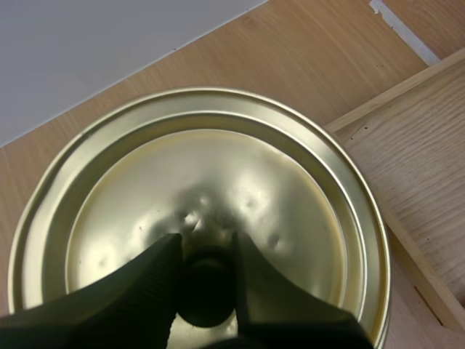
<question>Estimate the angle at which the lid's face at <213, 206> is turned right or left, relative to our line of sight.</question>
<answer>left by 5°</answer>
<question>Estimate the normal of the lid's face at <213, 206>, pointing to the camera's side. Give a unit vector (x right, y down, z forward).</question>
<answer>[-0.02, -0.13, -0.99]</answer>
